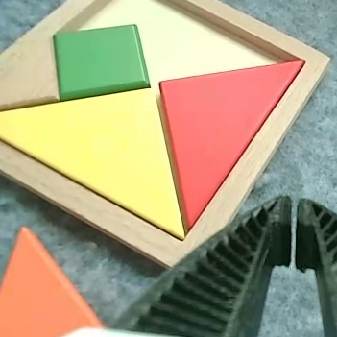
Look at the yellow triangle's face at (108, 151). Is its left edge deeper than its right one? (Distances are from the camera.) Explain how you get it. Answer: Normal (right, down, forward): [-0.10, -0.41, -0.90]
Result: yes
